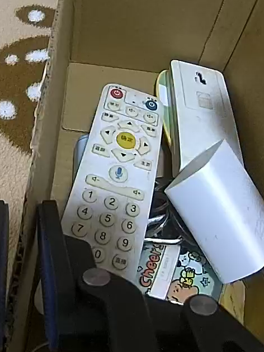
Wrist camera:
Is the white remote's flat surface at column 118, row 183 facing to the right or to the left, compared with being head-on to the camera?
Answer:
right
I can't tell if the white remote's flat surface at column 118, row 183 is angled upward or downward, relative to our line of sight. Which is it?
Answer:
up
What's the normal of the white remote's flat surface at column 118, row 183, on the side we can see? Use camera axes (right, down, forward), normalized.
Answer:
[0.34, -0.48, -0.81]
